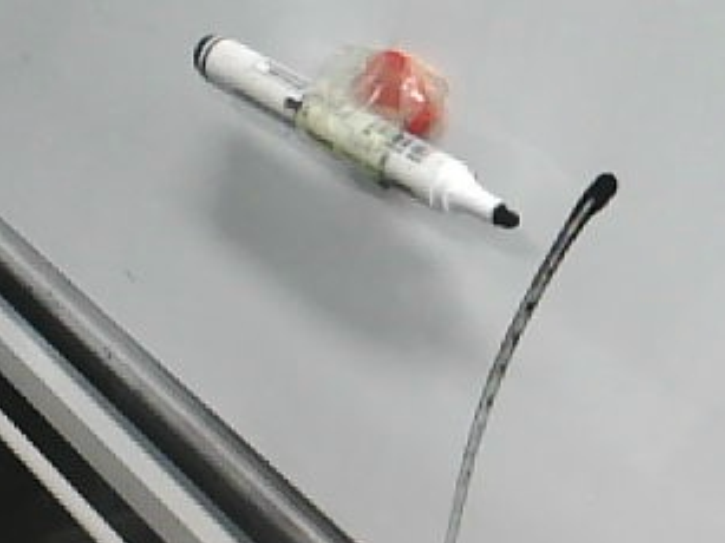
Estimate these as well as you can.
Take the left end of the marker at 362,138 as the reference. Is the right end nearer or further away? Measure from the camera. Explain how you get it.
Ends: right 518,225; left 197,46
Axis, left to right (right, down, forward): (0.66, 0.41, -0.63)
Result: nearer
